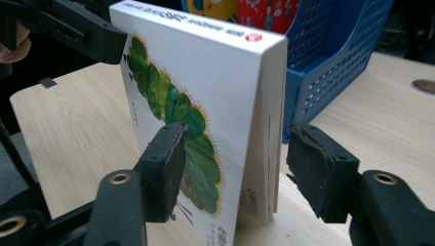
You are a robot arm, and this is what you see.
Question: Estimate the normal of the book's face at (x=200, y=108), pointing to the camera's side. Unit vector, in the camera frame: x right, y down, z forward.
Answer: x=-0.68, y=0.36, z=-0.64

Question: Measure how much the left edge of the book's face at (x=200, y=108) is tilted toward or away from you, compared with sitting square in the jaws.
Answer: Away by 43 deg.

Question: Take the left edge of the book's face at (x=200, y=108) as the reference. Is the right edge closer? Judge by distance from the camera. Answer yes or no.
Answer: Yes.

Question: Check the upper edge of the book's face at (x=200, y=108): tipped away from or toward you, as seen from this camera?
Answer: Toward.

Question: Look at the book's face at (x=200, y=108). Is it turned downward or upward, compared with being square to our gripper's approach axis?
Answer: Down.

